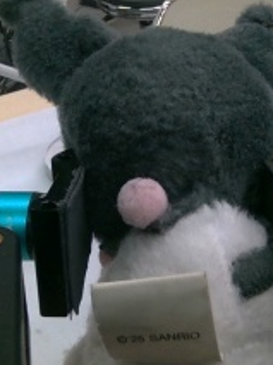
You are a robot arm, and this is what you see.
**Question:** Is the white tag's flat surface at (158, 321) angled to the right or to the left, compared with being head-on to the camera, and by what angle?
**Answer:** 1 deg left

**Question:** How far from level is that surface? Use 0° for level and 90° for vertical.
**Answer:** 57 deg

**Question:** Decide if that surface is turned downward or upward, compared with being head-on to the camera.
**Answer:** down

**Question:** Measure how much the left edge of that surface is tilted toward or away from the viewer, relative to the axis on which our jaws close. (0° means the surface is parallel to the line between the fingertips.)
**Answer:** 4 deg away

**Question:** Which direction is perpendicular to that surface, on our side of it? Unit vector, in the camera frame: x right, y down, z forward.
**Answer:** (-0.07, 0.24, -0.97)

